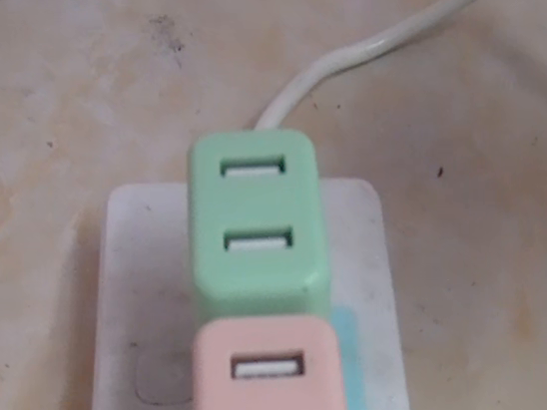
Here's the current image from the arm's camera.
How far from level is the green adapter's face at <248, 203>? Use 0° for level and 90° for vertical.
2°.
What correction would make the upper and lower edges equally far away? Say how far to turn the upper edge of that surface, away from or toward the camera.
Turn it toward the camera by 48°.
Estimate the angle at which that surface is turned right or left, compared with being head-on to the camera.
Left by 4°.
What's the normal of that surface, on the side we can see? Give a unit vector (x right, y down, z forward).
x=-0.02, y=-0.74, z=-0.68
